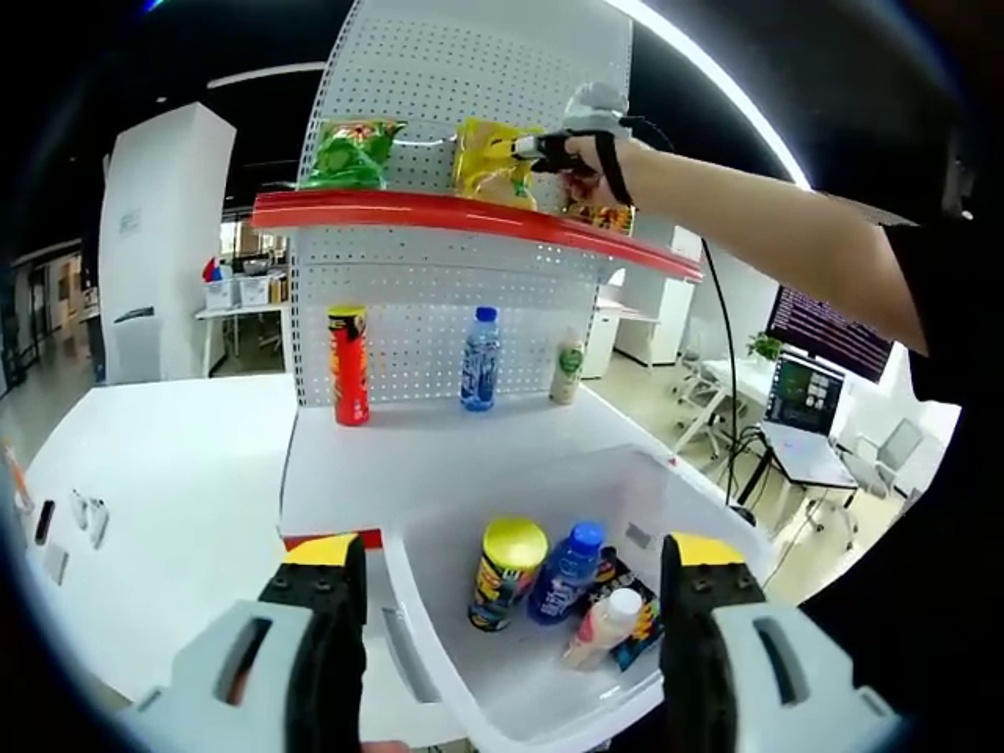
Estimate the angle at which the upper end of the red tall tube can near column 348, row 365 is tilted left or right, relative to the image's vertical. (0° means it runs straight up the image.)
3 degrees left
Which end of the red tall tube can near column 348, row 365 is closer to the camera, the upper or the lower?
Upper
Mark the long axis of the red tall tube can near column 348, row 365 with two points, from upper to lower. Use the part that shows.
column 346, row 306 and column 353, row 425
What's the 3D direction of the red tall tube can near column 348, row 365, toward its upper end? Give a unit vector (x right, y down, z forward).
[0.11, -0.92, -0.37]
